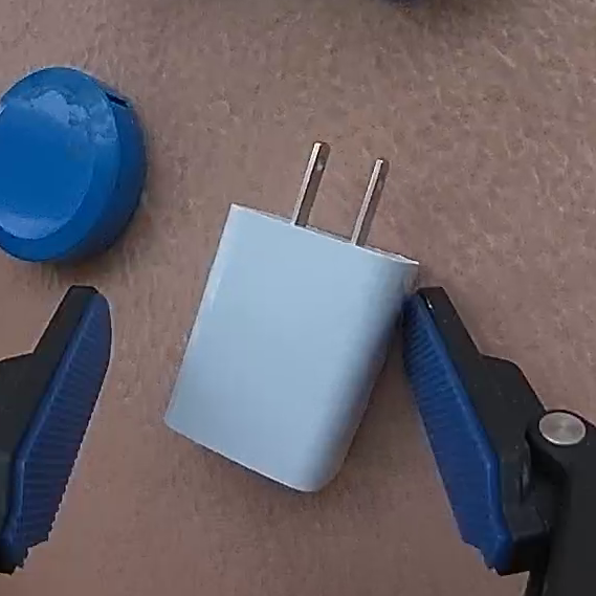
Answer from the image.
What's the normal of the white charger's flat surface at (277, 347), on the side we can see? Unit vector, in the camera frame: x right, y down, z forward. (-0.36, 0.03, -0.93)
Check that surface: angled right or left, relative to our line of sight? left
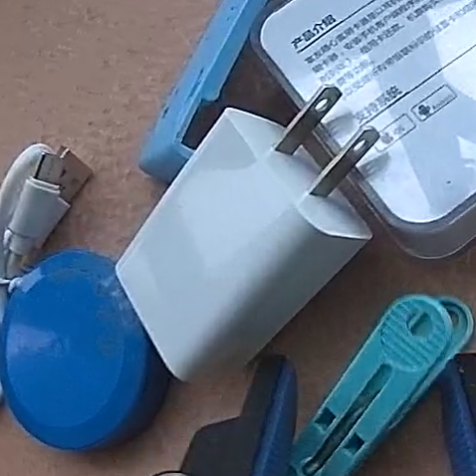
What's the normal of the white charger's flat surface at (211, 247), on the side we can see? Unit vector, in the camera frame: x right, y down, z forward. (-0.63, -0.04, -0.78)
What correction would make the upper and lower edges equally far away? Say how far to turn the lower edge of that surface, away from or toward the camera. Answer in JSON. {"turn": "away", "degrees": 2}
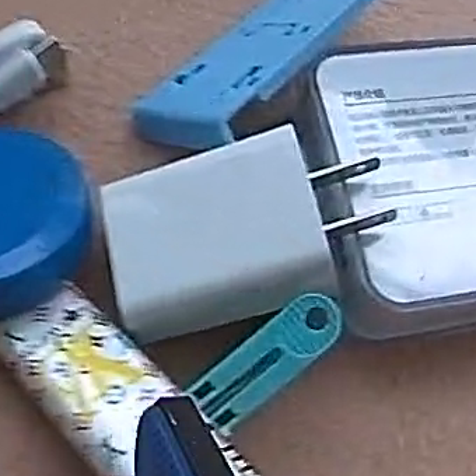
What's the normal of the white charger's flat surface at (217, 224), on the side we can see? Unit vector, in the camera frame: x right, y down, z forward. (-0.16, -0.34, -0.92)
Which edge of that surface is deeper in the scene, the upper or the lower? upper
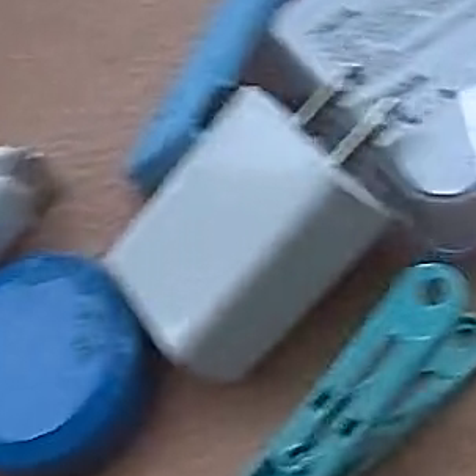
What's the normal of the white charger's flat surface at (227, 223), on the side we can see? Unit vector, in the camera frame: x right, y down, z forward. (-0.55, -0.27, -0.79)
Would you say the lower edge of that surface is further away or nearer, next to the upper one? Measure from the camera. nearer
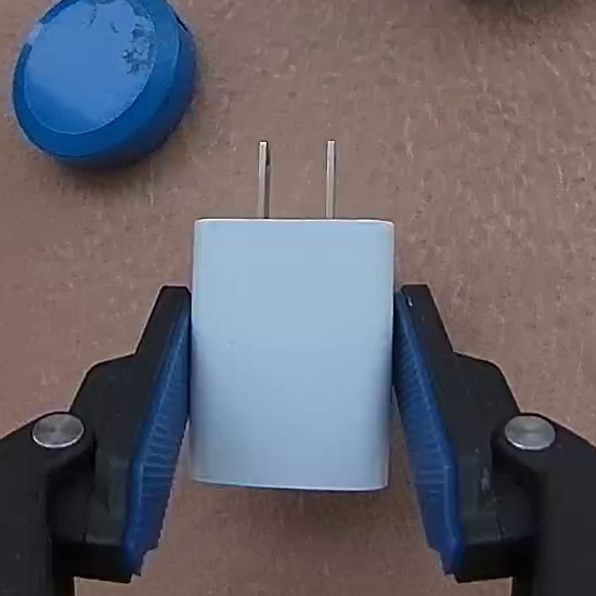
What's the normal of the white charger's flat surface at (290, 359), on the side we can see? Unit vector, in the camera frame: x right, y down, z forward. (-0.11, -0.04, -0.99)
